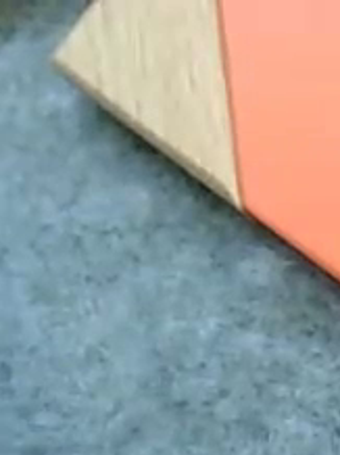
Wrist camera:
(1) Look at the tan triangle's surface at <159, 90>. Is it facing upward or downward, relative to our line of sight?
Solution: up
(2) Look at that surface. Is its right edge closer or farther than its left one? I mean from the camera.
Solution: closer
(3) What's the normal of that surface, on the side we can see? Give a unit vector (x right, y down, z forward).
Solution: [-0.44, -0.28, -0.85]
